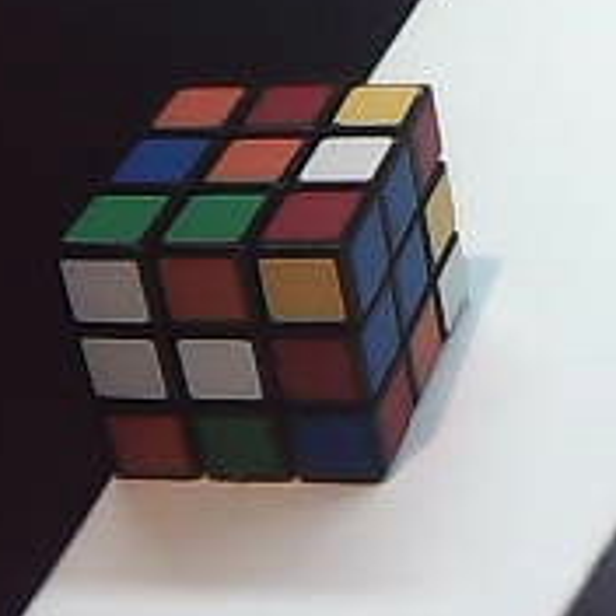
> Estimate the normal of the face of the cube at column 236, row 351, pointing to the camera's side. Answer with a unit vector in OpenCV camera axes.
x=-0.32, y=0.63, z=-0.71
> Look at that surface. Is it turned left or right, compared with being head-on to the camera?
left
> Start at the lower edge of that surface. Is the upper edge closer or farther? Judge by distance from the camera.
closer
